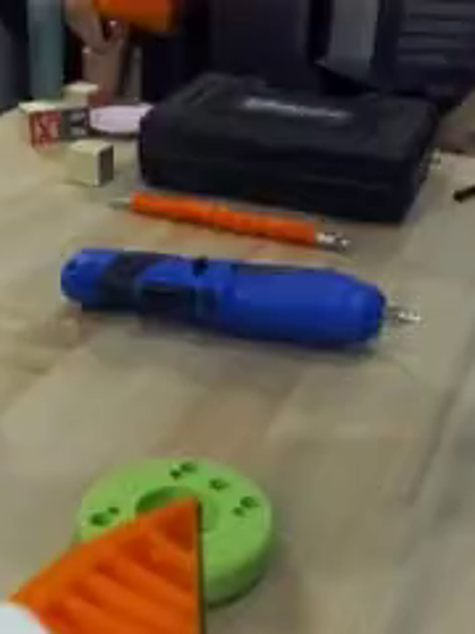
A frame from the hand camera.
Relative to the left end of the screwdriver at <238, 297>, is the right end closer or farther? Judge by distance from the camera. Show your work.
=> Ends: right <415, 323>; left <62, 271>
Axis, left to right (right, down, forward): [0.96, 0.15, -0.23]
Result: closer
